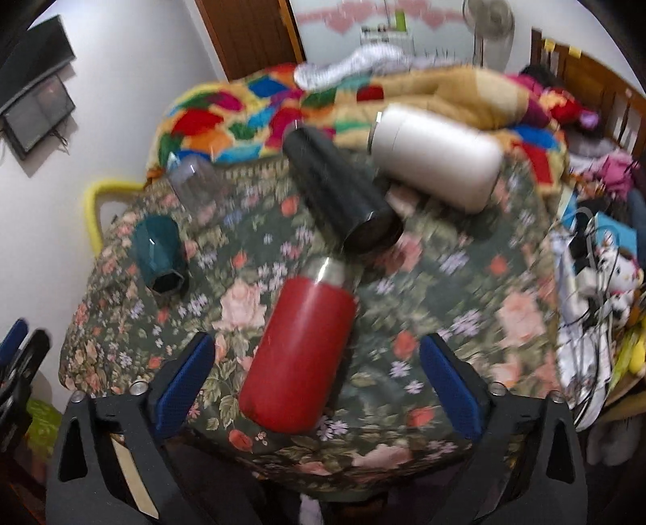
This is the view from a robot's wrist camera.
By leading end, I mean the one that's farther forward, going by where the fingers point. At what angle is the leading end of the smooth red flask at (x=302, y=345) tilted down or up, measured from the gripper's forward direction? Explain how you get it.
Ends: upper (x=327, y=256); lower (x=276, y=432)
Axis, lower to upper (right, down, forward): x=0.25, y=-0.86, z=0.44
Fingers: x=-0.03, y=-0.24, z=0.97
Result: 49 deg up.
